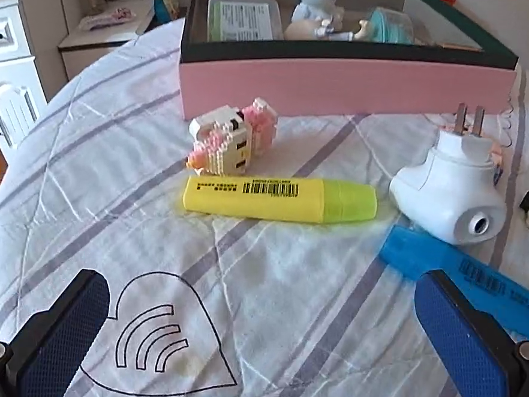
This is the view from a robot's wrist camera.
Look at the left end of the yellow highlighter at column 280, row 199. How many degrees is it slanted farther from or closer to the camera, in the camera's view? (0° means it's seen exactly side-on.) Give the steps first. Ends: left column 183, row 193; right column 377, row 203
Axis, right to left (right, down, forward): x=-1.00, y=-0.05, z=0.07
Result: farther from the camera by 2 degrees
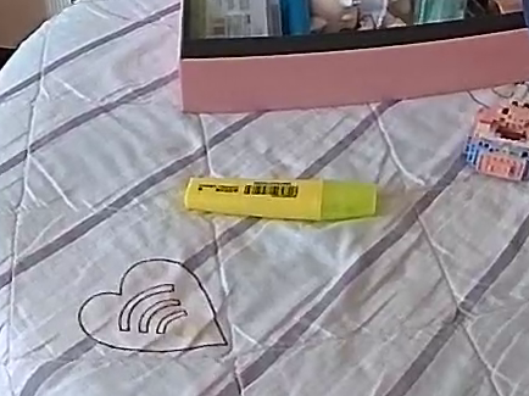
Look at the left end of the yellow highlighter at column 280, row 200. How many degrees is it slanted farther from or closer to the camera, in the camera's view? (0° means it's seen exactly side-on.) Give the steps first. Ends: left column 183, row 193; right column 377, row 201
Axis, right to left (right, down, forward): x=-0.99, y=-0.07, z=0.13
Result: farther from the camera by 6 degrees
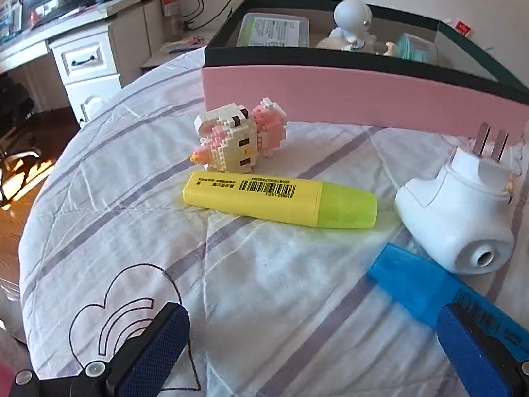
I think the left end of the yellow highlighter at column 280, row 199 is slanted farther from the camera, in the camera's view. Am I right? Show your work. Ends: left column 183, row 185; right column 376, row 215
Axis, right to left (right, down, forward): x=-0.96, y=-0.15, z=0.23
Result: yes
